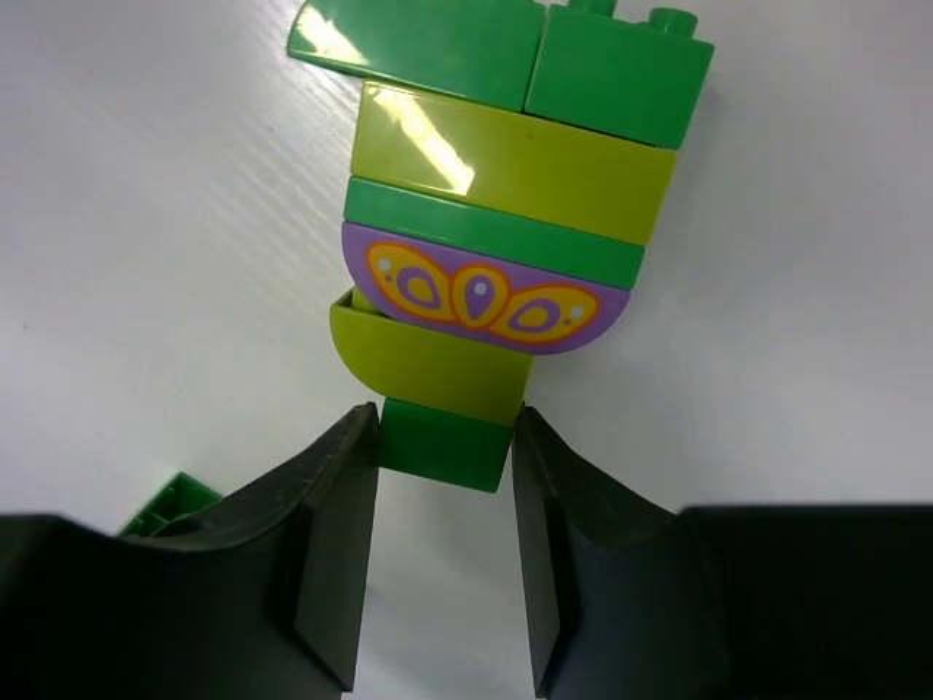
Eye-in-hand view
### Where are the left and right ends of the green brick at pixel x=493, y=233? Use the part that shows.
x=346, y=199 and x=639, y=268

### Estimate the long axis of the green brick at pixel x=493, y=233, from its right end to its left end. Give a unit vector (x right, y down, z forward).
(-0.97, -0.23, 0.02)

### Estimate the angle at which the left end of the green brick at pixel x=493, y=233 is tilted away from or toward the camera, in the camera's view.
1 degree away from the camera

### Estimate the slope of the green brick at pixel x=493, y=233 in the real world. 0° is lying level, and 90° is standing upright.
1 degree

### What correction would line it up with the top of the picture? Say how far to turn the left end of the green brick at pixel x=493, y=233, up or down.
Turn it 13 degrees down

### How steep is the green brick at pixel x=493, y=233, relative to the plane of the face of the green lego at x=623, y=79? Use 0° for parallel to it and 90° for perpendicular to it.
3 degrees

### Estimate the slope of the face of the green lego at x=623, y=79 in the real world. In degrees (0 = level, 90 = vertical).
3 degrees

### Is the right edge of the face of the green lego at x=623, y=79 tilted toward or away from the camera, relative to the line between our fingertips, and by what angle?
2 degrees toward the camera

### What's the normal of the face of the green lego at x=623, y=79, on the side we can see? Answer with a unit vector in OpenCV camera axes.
(-0.04, 0.33, -0.94)

